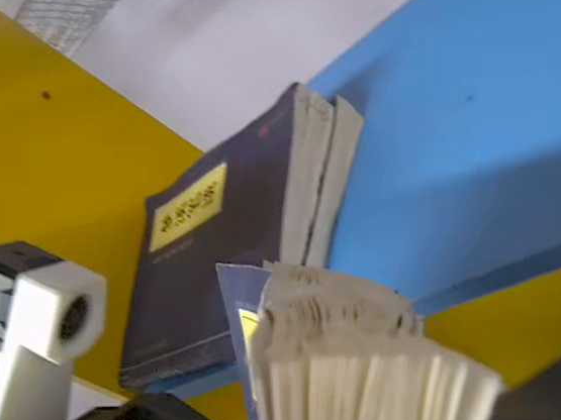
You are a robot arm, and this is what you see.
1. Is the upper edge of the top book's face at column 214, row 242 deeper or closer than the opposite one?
deeper
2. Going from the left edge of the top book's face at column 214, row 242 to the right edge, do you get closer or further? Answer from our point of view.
closer
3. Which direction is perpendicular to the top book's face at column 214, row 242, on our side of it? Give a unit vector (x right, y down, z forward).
[-0.81, -0.33, -0.48]
